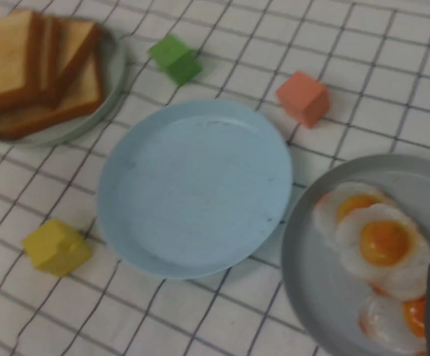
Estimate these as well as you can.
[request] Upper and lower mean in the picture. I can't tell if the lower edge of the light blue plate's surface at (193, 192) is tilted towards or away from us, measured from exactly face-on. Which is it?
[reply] towards us
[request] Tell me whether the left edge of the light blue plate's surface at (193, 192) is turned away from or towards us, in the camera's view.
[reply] away from us
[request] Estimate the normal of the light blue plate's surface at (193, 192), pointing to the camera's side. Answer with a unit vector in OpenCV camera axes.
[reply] (-0.33, -0.44, -0.84)
